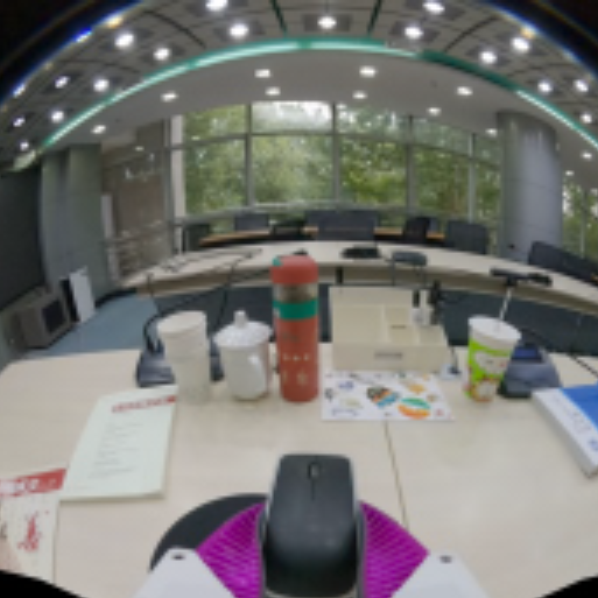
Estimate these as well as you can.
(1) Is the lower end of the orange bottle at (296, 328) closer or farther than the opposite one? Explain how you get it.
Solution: Ends: lower (299, 400); upper (293, 256)
Axis, upper to lower (right, down, forward): [0.03, 0.97, 0.24]
Result: farther
